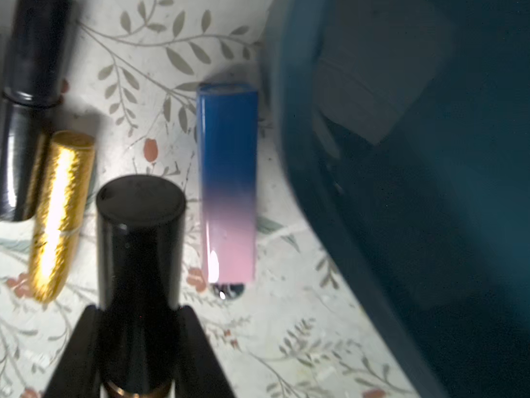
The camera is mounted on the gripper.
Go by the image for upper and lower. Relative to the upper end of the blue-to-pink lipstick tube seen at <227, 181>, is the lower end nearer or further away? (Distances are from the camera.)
Further away

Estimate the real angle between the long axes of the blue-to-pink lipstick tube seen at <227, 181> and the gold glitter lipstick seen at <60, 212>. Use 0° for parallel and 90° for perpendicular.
21 deg

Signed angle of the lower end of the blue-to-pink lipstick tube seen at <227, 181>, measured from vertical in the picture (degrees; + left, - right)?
-1

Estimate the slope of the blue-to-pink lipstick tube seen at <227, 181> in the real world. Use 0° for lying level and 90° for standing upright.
0 deg

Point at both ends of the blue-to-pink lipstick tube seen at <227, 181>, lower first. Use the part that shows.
<230, 285> and <225, 83>

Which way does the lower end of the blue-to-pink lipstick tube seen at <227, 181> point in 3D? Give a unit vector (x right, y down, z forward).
x=-0.03, y=0.89, z=0.45

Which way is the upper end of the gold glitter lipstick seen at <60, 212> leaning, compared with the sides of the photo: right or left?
Right

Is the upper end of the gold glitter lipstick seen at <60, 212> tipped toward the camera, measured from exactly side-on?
Yes

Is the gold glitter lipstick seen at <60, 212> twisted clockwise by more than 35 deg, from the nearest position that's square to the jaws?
No

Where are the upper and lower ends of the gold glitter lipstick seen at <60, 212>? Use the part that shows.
<76, 132> and <41, 302>

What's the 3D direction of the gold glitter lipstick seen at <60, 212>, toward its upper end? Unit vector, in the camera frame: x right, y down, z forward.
x=0.37, y=-0.87, z=-0.32

